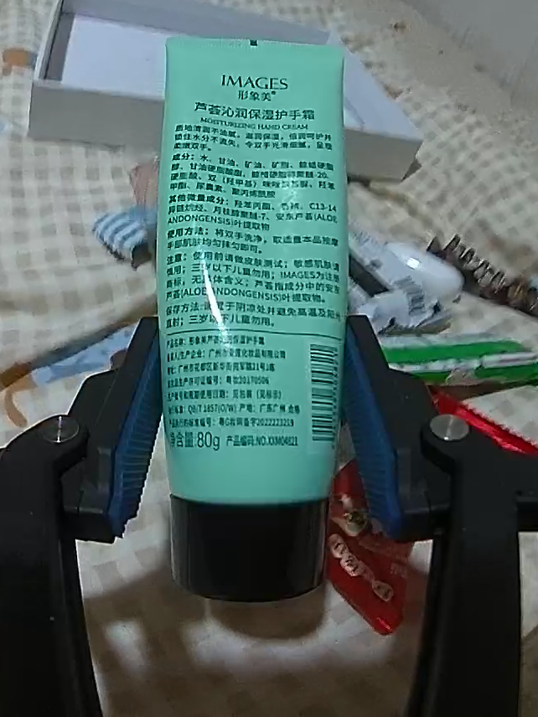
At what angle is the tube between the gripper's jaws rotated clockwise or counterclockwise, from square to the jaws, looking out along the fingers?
3° clockwise

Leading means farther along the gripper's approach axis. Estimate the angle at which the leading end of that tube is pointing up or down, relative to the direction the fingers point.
58° up

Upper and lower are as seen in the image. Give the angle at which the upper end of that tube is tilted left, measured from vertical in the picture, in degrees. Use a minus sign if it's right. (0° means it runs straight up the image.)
-3

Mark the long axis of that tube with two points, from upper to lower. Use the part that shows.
(x=264, y=38) and (x=238, y=600)

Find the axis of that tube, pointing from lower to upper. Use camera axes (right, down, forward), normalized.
(0.04, -1.00, -0.01)

